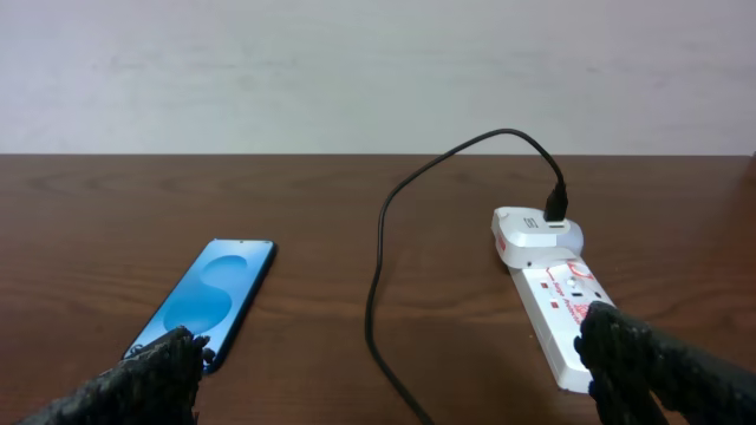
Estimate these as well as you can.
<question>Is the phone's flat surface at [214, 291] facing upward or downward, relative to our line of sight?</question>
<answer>Upward.</answer>
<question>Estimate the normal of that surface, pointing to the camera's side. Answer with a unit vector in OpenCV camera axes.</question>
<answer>(-0.01, -0.84, -0.54)</answer>
